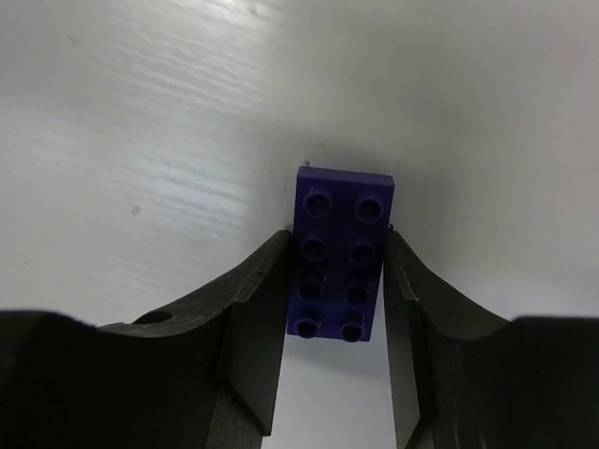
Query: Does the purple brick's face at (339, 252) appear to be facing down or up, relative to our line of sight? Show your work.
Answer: Normal (right, down, forward): x=-0.06, y=0.44, z=-0.90
Result: down
